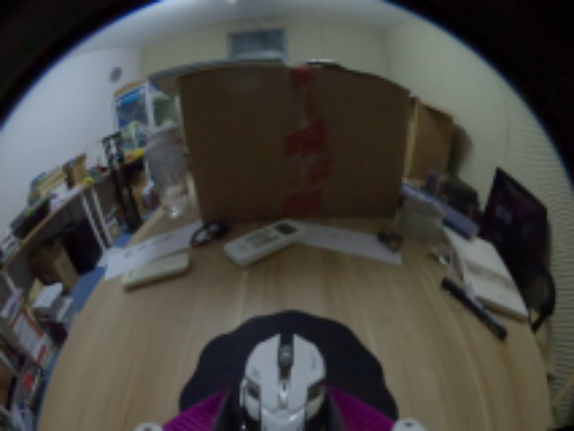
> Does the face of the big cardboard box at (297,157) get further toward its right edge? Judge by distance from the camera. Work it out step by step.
Normal (right, down, forward): [0.15, 0.44, -0.89]
Result: Yes
